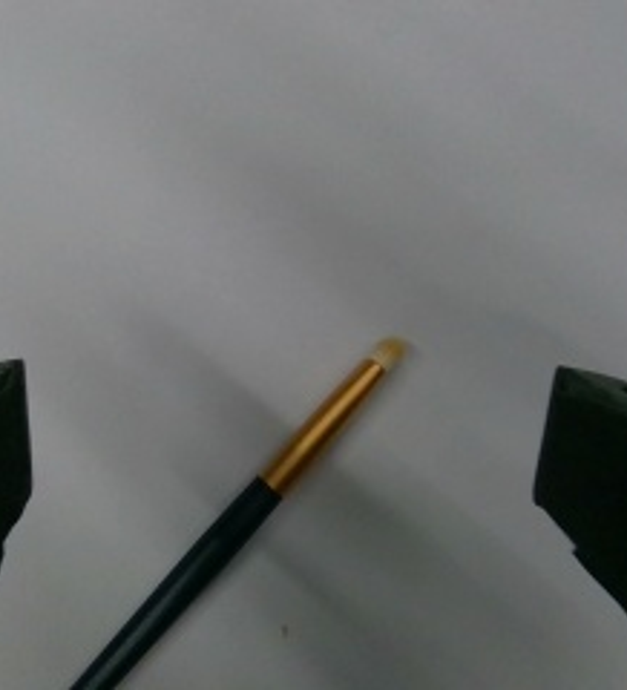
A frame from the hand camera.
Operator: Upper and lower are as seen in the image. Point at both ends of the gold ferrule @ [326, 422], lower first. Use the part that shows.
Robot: [272, 486] and [381, 358]
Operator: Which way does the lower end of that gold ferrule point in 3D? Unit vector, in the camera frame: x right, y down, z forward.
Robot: [-0.64, 0.76, -0.12]
